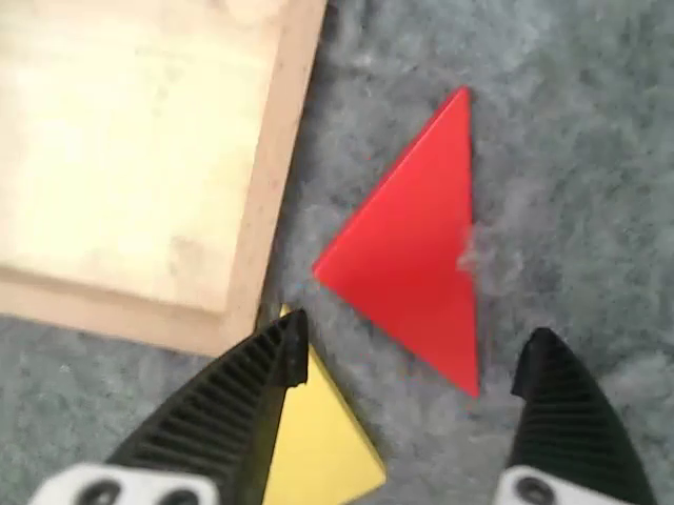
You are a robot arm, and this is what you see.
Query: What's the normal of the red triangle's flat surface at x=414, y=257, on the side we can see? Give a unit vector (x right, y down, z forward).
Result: (0.05, 0.22, -0.97)
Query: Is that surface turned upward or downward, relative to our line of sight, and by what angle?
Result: 14 degrees down
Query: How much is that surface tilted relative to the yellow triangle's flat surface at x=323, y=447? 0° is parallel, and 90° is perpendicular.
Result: 3 degrees
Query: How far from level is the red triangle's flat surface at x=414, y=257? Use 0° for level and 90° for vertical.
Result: 1 degree
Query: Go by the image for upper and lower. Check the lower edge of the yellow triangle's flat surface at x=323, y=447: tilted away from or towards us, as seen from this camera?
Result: away
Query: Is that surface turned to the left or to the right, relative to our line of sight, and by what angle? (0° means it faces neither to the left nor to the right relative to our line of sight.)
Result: 2 degrees left
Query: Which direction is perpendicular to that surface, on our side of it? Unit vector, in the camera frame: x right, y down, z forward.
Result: (0.00, 0.23, -0.97)
